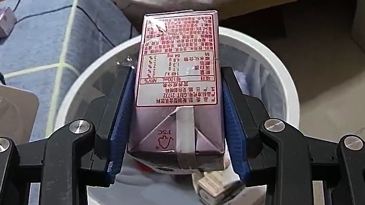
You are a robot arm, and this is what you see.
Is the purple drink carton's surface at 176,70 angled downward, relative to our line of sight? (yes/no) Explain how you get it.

Normal (right, down, forward): (-0.10, -0.38, -0.92)
Result: No.

